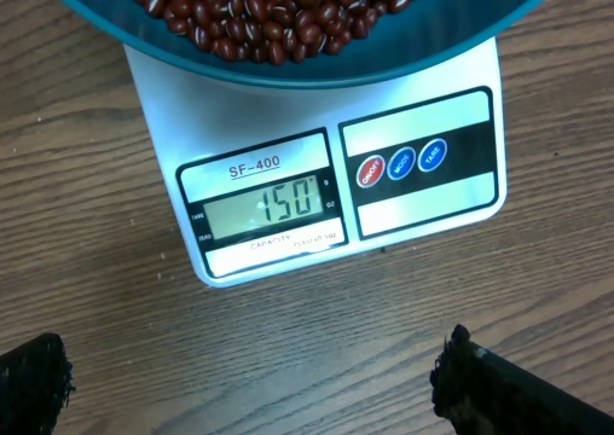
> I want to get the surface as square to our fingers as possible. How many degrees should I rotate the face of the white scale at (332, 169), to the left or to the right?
turn it left by 3 degrees
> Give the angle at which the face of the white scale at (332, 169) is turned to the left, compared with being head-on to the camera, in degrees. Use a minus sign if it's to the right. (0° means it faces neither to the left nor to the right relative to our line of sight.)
-13
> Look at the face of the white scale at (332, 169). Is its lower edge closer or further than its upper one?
further
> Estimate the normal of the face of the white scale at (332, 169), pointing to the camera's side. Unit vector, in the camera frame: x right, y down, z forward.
x=0.16, y=0.29, z=-0.94
